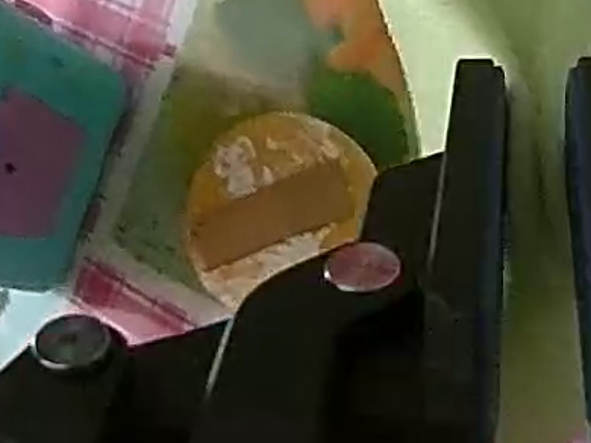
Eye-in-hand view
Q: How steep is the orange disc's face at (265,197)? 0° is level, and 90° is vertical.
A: 3 deg
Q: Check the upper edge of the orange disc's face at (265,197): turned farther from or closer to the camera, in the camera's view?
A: Farther from the camera
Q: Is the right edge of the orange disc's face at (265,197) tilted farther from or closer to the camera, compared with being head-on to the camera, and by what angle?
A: Closer to the camera by 35 deg
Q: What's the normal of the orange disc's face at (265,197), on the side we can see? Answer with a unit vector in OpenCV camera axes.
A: (-0.54, -0.10, -0.83)
